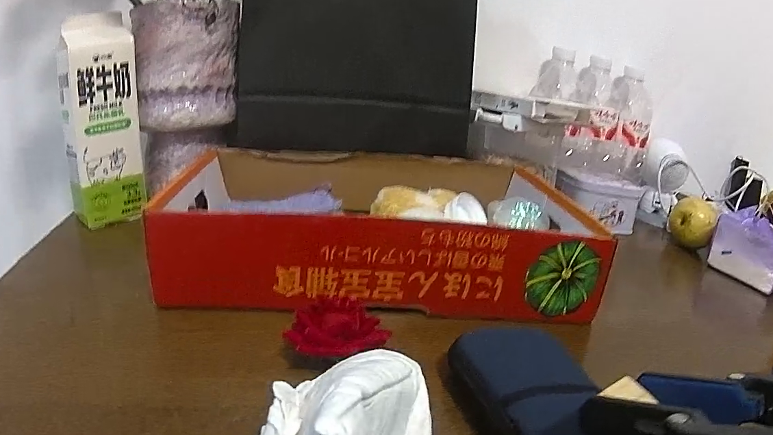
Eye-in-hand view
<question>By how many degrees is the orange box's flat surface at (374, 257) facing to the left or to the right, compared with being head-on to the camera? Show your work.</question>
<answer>Normal (right, down, forward): x=0.10, y=0.34, z=-0.94
Result: 5 degrees right</answer>
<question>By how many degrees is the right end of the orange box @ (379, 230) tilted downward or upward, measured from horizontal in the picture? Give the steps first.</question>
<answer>Ends: right (613, 262); left (143, 216)
Result: 6 degrees down</answer>
